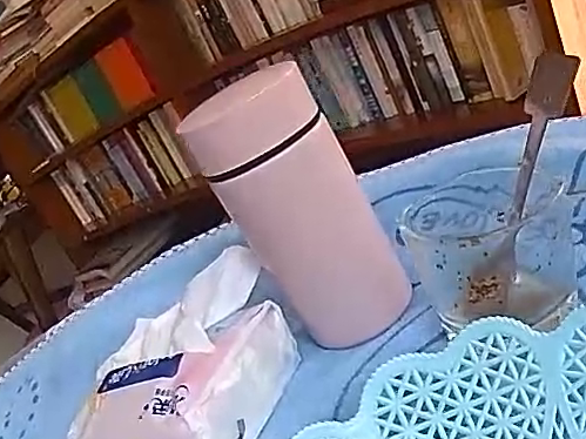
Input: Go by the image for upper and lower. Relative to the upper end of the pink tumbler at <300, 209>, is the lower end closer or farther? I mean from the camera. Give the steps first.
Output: Ends: lower <372, 336>; upper <231, 84>
Axis, upper to lower (right, down, forward): x=0.46, y=0.79, z=0.40
Result: Farther.
